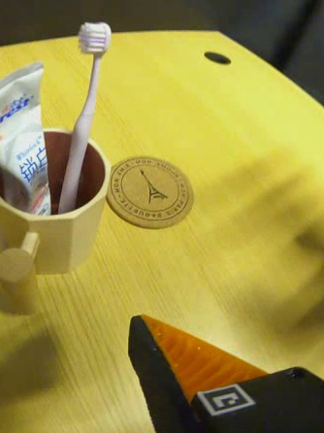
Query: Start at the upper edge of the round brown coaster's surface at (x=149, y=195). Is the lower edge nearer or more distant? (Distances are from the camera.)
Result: nearer
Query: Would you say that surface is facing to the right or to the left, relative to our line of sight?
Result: right
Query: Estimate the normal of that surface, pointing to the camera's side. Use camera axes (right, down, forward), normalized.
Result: [0.30, -0.48, -0.83]
